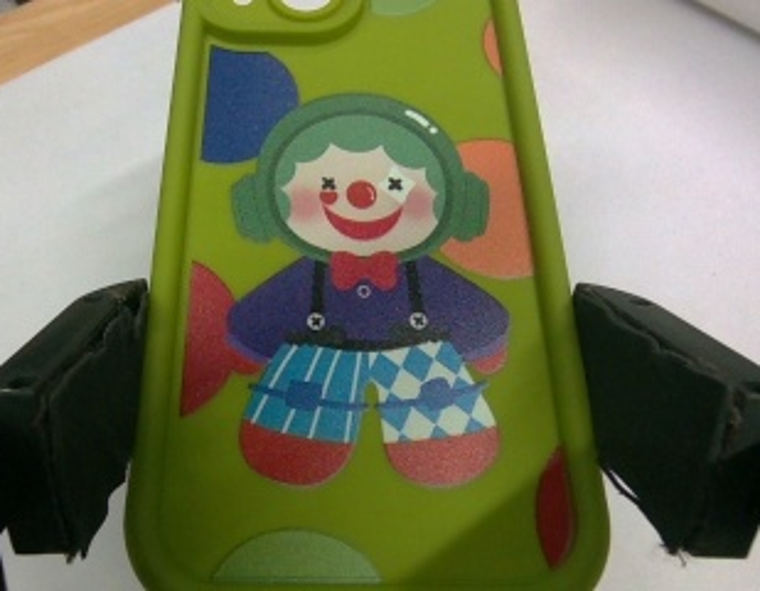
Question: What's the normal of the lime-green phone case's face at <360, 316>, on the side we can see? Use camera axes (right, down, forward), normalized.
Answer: [0.13, -0.33, -0.93]

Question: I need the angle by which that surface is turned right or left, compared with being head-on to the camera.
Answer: Right by 6°

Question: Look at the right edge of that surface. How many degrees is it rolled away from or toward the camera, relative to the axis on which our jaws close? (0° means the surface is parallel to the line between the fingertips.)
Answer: 0°

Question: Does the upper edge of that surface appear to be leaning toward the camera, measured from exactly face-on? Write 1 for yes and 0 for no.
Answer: 0

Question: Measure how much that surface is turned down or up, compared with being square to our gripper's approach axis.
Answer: Up by 37°

